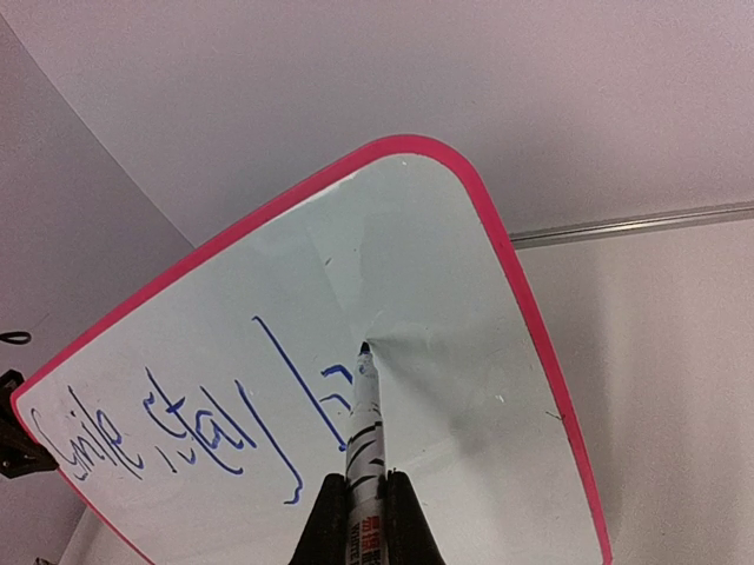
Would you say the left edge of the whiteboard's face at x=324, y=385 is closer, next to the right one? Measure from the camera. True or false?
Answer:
false
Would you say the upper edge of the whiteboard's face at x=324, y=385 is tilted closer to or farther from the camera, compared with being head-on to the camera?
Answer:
closer to the camera
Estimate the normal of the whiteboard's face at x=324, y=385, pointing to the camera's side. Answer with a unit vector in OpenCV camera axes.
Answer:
(-0.13, 0.34, -0.93)
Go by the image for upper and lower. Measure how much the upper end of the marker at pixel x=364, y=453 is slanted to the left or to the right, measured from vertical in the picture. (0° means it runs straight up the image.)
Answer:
1 degree to the right
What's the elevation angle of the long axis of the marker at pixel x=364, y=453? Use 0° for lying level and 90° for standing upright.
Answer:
18 degrees
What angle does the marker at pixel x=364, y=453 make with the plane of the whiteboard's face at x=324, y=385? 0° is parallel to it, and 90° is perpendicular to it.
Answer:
81 degrees
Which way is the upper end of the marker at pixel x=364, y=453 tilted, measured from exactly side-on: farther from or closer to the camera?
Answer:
farther from the camera
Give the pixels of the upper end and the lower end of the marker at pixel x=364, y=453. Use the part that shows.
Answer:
x=366, y=343 and x=363, y=564
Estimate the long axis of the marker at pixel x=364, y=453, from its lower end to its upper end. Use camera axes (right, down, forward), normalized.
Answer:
(-0.02, -0.32, 0.95)
